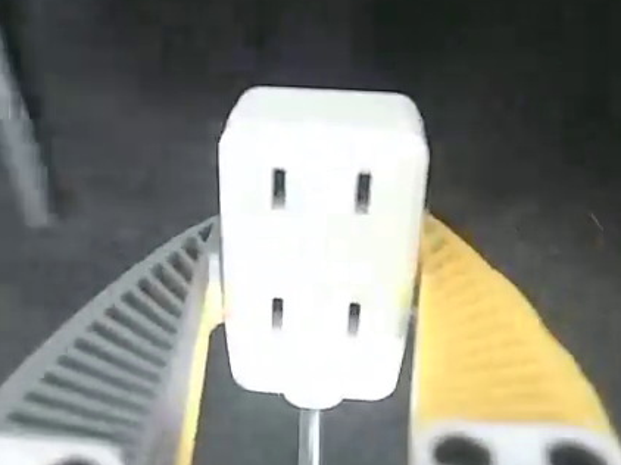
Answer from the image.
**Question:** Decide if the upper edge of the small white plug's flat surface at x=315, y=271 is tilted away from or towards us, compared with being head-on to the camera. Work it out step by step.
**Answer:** Normal (right, down, forward): [-0.05, 0.55, -0.84]
Result: Towards.

